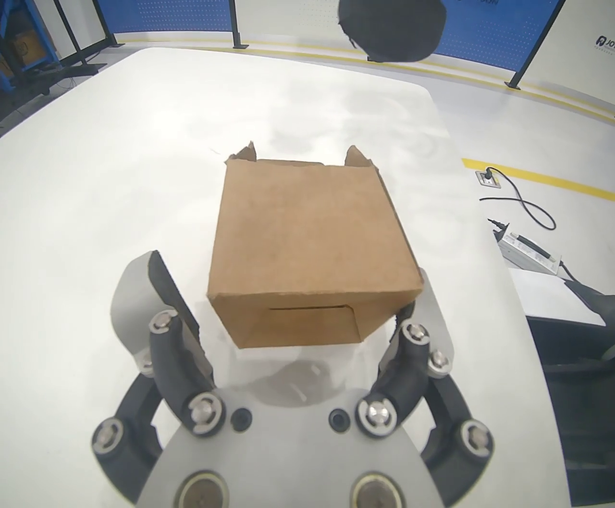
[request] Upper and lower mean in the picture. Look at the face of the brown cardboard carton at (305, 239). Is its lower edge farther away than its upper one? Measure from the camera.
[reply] No.
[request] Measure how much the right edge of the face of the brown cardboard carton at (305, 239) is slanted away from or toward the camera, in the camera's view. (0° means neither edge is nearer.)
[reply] 4 deg away.
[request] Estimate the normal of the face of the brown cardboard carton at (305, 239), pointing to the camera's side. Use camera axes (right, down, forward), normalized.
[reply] x=0.07, y=-0.56, z=-0.83
